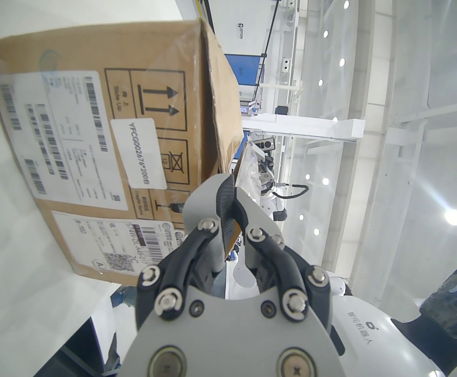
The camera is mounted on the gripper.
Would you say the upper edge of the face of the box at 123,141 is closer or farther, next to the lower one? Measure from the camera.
closer

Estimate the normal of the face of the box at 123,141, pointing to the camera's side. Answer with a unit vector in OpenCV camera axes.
(-0.06, 0.49, -0.87)

